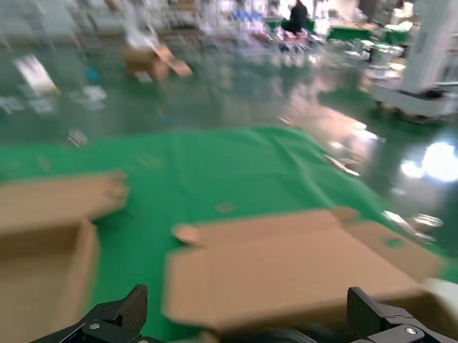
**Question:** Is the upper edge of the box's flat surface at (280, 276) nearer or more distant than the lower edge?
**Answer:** More distant.

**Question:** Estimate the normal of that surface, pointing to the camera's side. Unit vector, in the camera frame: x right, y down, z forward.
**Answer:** (-0.07, -0.96, -0.29)

